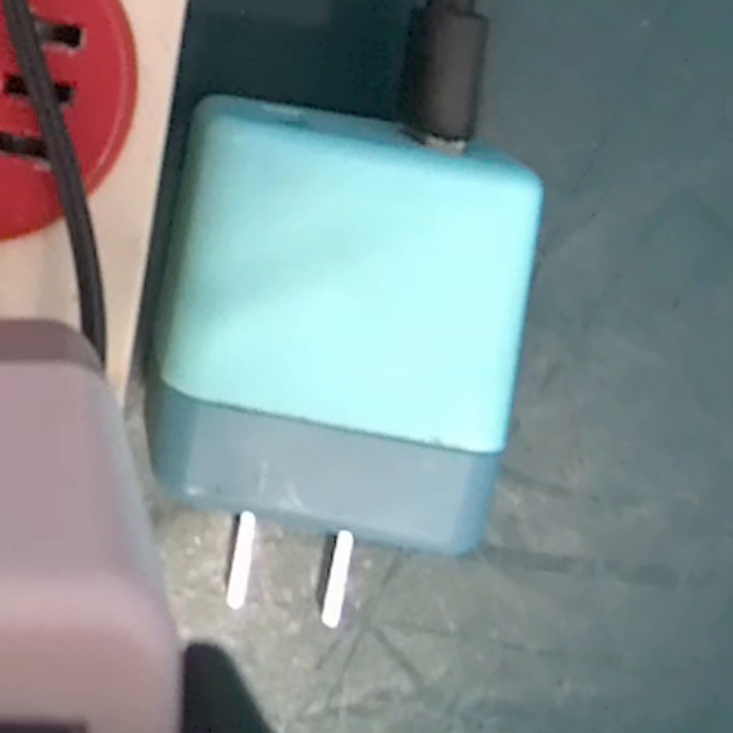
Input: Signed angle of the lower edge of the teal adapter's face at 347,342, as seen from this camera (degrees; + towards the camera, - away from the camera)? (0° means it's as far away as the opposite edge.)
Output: -15
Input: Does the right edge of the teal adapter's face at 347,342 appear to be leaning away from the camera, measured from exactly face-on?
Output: yep
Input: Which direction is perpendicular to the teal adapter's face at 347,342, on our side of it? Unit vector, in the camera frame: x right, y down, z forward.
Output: [0.20, 0.27, -0.94]
